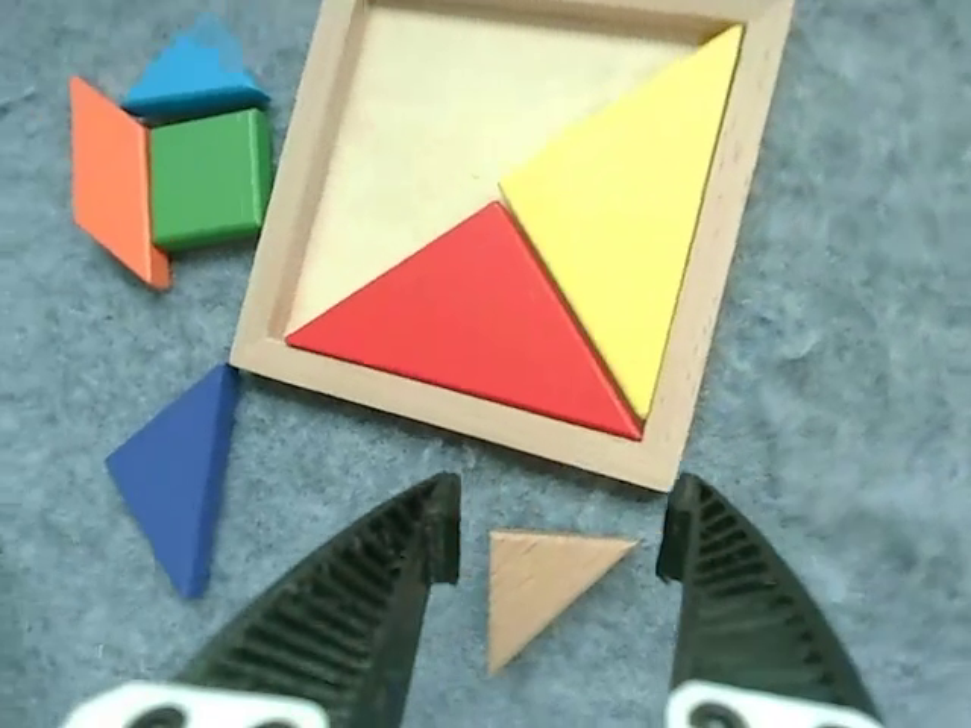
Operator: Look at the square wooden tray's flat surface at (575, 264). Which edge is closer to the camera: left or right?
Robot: right
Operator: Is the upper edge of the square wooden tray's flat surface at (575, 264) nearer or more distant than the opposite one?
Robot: more distant
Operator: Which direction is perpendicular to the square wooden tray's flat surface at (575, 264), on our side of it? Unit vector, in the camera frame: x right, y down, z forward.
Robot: (-0.27, -0.09, -0.96)
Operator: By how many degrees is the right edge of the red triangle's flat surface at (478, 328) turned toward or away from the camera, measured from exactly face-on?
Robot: toward by 16°
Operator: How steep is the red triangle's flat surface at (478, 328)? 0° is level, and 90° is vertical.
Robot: 0°
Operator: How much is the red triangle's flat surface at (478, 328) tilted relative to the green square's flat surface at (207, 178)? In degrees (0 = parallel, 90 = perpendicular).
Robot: 1°
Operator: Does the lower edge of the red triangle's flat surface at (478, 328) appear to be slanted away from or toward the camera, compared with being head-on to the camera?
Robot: toward
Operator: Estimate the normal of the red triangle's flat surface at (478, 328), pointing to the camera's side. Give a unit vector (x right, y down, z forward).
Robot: (-0.27, -0.09, -0.96)
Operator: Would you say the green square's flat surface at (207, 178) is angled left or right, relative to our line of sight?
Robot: left
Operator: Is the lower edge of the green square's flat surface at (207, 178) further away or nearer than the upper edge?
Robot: nearer
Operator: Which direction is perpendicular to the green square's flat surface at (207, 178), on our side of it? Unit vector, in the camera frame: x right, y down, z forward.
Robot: (-0.26, -0.10, -0.96)
